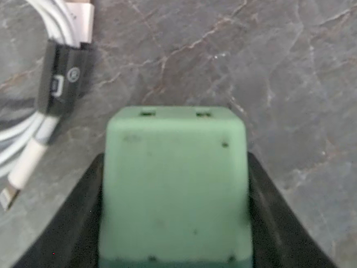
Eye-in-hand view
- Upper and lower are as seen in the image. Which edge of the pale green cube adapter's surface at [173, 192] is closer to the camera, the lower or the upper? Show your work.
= Normal (right, down, forward): [0.04, 0.20, -0.98]
Result: Upper
